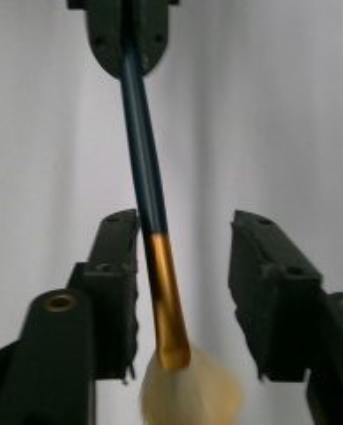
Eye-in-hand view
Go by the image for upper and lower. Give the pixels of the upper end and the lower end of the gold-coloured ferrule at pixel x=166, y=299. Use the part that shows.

x=157, y=234 and x=176, y=370

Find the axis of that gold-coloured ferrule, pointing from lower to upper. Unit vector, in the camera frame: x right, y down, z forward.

(-0.15, -0.98, 0.14)

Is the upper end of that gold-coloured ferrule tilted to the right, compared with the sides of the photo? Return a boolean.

false

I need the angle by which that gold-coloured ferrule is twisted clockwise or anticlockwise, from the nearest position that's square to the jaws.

anticlockwise by 9 degrees

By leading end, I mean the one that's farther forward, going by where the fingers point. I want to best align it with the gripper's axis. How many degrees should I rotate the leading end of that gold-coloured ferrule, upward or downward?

turn it downward by 63 degrees

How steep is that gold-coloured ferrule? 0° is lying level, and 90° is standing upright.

2 degrees

